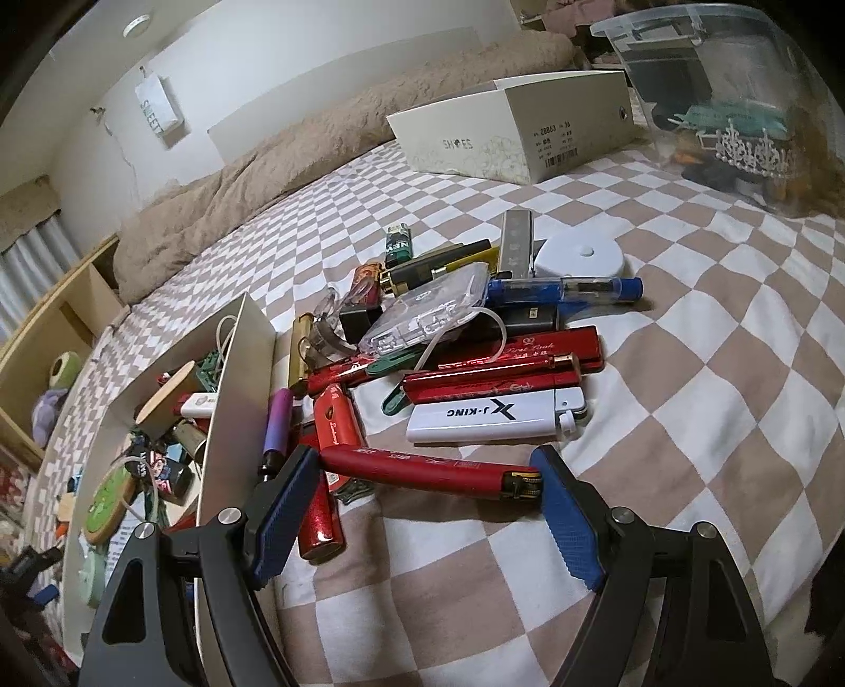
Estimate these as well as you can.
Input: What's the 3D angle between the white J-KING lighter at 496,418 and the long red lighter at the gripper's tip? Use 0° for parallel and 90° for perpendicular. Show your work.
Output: Ends: left 405,428; right 587,406
Axis, right to left (right, down, forward): x=-0.89, y=0.19, z=0.42
Other ends: right 542,486; left 318,453
Other axis, left to right: x=0.97, y=0.06, z=-0.24
Result: 19°.
